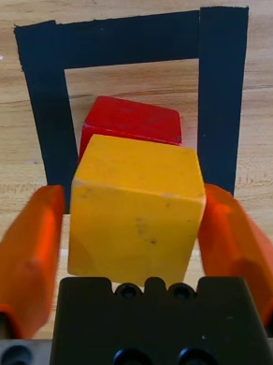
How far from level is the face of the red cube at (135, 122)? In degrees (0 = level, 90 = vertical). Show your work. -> Normal (right, down, forward): (0.18, -0.86, -0.48)
Up: (-0.07, 0.50, -0.86)
Result: 88 degrees
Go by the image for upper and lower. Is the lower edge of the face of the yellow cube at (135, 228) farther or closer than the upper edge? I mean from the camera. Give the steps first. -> Normal (right, down, forward): (-0.02, 0.47, -0.88)
Result: Farther
